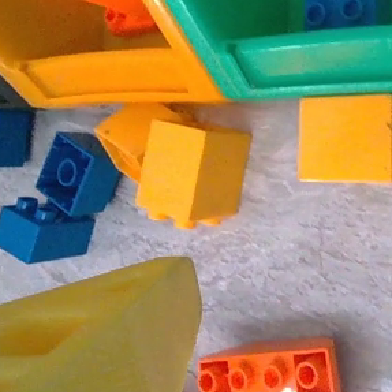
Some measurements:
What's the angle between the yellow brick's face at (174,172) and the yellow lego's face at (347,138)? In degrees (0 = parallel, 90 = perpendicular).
1°
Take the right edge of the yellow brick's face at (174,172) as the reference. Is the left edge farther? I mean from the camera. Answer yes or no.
yes
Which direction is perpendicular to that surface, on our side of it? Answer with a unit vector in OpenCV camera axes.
x=-0.67, y=0.04, z=-0.74
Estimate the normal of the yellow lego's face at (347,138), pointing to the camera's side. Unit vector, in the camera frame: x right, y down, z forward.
x=-0.67, y=0.05, z=-0.74
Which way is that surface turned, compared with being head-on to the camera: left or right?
left
